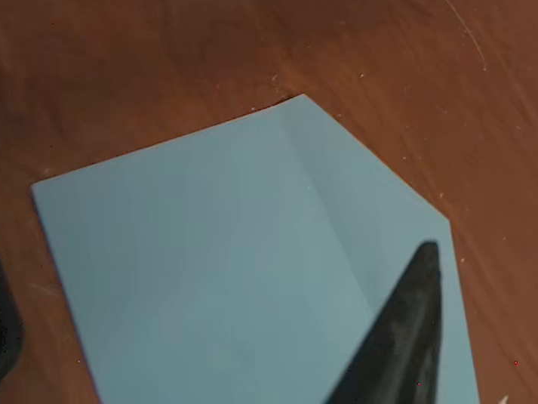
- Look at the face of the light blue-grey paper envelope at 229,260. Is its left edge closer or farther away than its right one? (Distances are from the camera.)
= closer
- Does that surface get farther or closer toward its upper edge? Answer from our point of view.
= farther
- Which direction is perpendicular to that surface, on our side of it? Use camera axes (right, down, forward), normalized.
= x=0.39, y=-0.35, z=-0.85
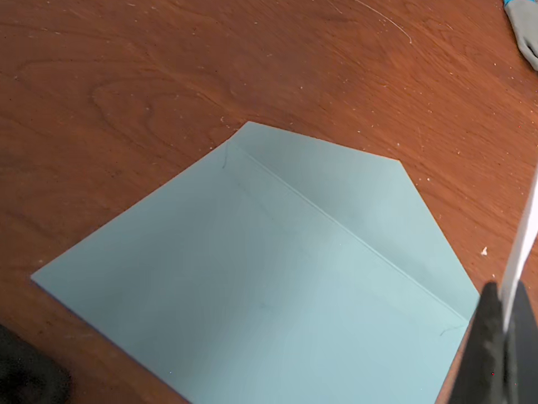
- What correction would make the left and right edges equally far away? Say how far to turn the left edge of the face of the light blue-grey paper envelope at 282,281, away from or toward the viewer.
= turn it away from the viewer by 2°
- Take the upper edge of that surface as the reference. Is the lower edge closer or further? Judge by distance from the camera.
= closer
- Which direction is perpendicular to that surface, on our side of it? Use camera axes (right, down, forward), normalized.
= x=0.02, y=-0.45, z=-0.89
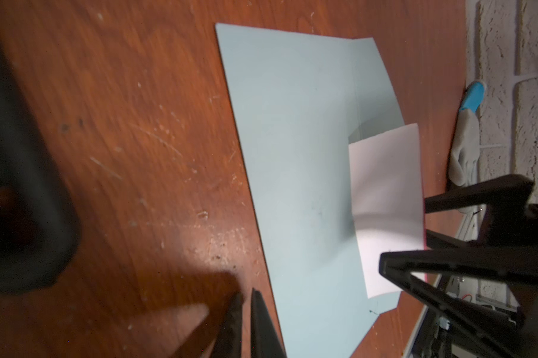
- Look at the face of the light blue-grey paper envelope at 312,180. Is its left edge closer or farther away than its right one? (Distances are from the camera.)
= closer
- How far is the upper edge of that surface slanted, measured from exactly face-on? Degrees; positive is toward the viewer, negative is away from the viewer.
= 1
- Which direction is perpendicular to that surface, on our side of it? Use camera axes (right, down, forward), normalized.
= x=0.64, y=0.00, z=-0.77
